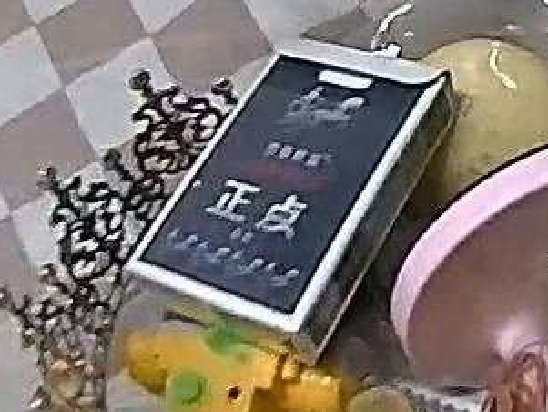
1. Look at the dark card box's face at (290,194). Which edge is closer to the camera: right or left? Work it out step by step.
Normal (right, down, forward): (-0.29, -0.58, -0.76)
Result: The right edge
